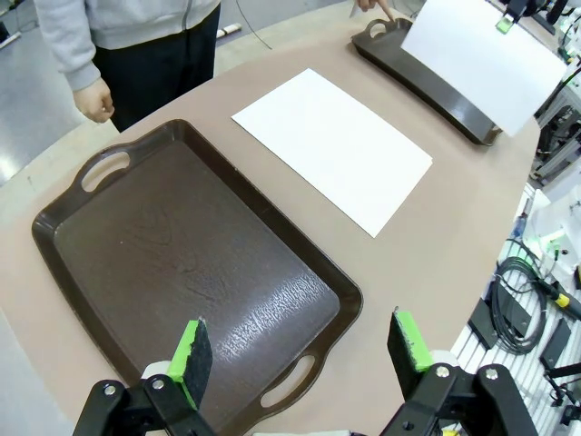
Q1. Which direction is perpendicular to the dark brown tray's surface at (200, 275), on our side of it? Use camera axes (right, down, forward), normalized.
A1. x=0.17, y=-0.42, z=-0.89

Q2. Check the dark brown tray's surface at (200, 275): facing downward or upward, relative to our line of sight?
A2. Up

